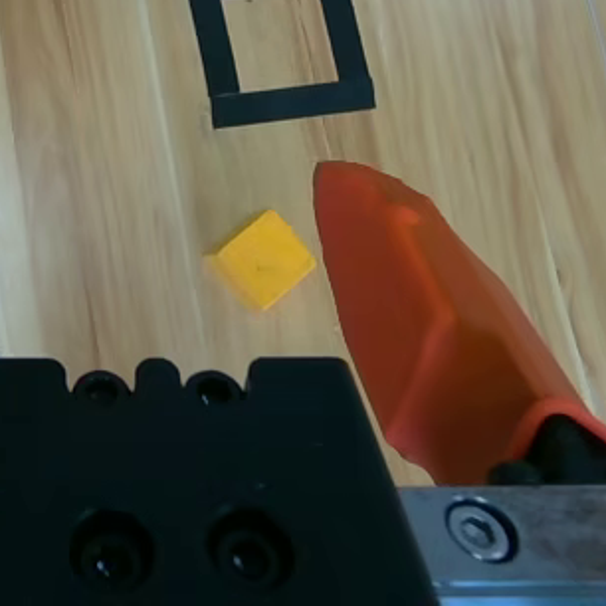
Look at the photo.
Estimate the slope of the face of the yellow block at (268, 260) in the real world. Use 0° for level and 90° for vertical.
1°

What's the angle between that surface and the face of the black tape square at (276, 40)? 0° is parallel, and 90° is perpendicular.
1°

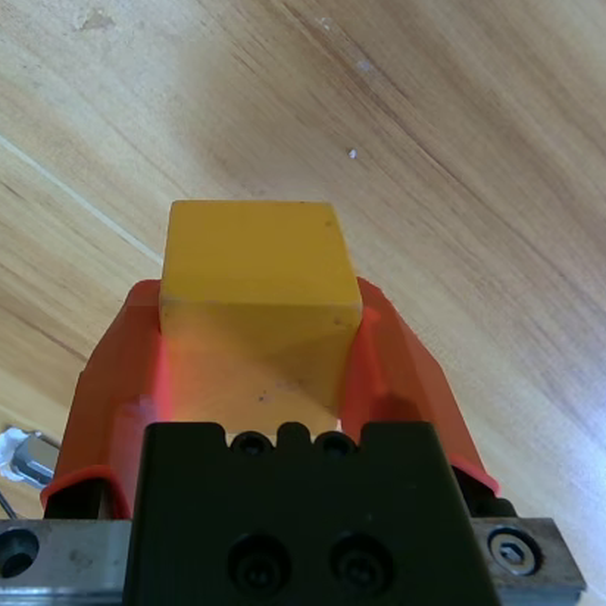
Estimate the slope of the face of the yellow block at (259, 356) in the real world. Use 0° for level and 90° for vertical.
5°

